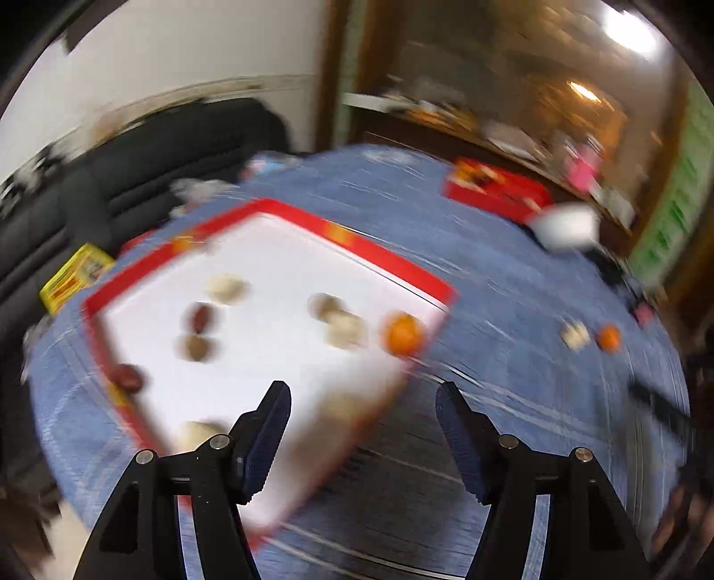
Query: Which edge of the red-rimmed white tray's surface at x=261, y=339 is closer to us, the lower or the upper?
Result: lower
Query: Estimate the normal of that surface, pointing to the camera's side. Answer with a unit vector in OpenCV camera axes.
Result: x=0.14, y=-0.72, z=-0.68
